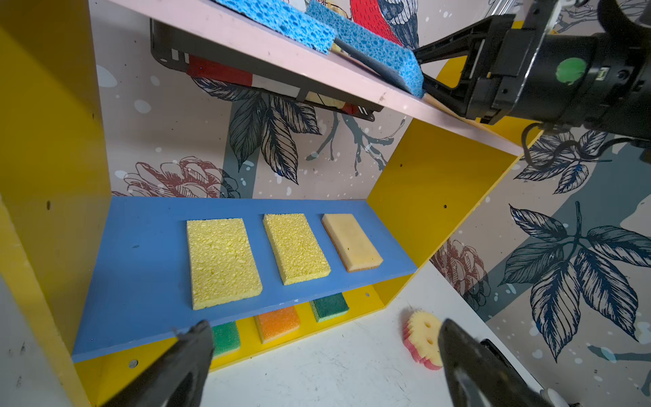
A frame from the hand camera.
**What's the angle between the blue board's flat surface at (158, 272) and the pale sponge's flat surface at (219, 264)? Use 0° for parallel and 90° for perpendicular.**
0 degrees

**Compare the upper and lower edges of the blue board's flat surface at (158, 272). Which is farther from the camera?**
upper

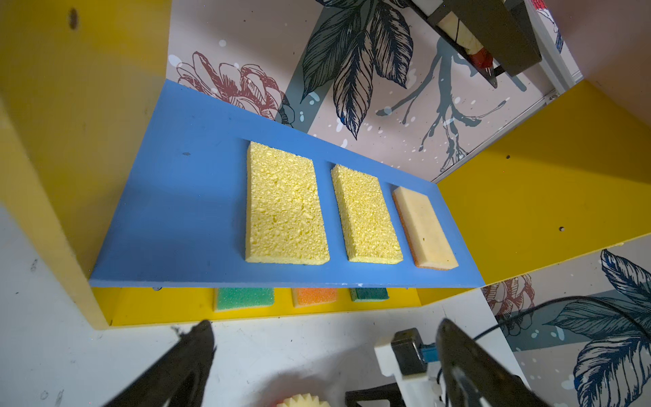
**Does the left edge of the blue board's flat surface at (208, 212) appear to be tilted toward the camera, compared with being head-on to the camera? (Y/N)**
Y

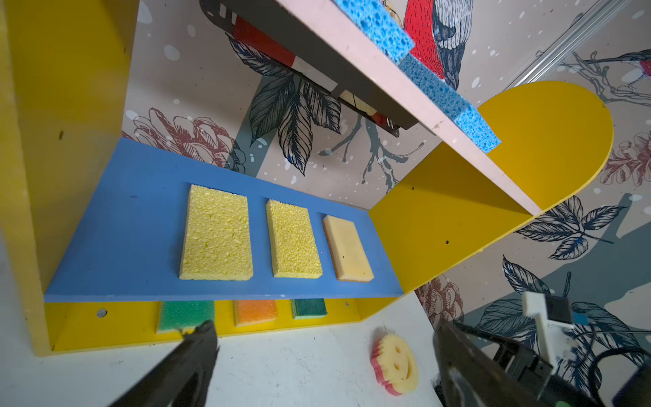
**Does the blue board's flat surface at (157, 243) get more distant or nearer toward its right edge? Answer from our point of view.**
more distant

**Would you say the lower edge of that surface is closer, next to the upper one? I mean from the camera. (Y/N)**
Y

